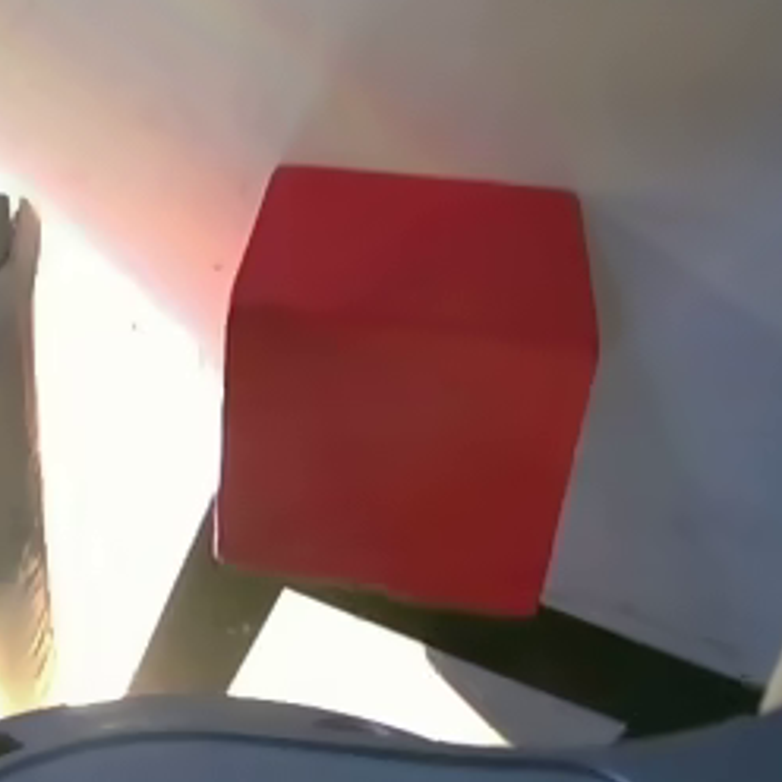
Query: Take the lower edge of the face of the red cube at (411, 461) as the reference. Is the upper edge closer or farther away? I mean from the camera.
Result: closer
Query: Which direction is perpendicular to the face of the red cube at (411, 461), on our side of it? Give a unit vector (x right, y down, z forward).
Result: [-0.06, 0.54, -0.84]
